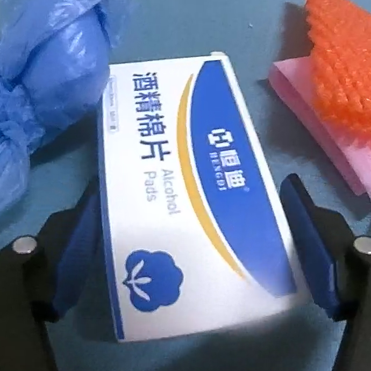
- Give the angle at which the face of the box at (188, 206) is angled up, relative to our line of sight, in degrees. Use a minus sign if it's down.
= 22
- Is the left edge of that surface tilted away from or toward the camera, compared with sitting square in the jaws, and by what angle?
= 4° toward the camera
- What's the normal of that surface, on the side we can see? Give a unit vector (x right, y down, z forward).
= [0.05, -0.43, -0.90]
